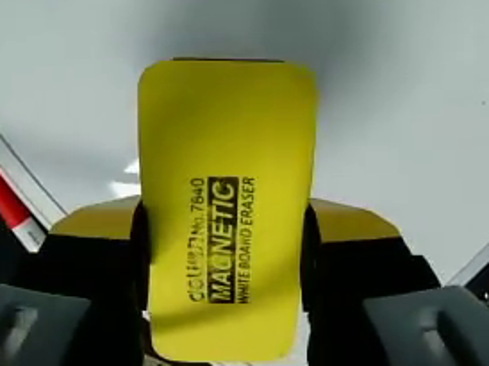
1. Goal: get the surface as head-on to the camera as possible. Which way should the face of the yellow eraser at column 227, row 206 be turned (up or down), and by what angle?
turn it 21° up
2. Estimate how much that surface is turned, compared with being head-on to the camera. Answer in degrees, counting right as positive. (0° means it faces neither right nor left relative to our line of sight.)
2
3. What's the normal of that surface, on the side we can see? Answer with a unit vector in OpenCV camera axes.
x=0.08, y=0.30, z=-0.95
